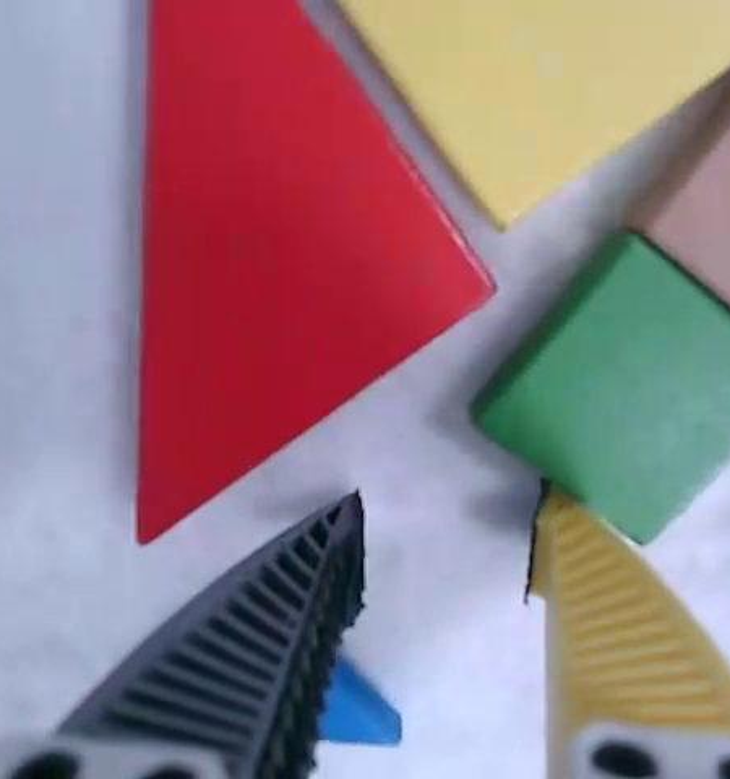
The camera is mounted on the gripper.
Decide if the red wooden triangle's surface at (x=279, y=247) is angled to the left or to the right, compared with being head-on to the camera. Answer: left
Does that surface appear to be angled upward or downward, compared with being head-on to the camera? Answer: down
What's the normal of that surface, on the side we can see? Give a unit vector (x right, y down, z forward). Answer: x=-0.07, y=0.32, z=-0.94
